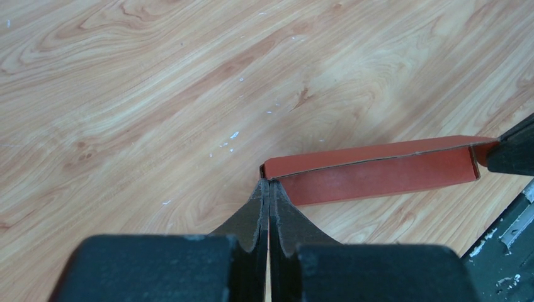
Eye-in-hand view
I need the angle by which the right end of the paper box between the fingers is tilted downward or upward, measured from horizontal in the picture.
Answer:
Up by 7 deg.
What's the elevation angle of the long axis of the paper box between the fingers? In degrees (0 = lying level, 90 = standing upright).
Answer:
7 deg.
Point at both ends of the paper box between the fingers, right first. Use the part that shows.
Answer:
column 499, row 155 and column 261, row 186
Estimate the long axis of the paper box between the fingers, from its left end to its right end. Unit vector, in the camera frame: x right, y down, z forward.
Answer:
(0.99, -0.12, 0.01)
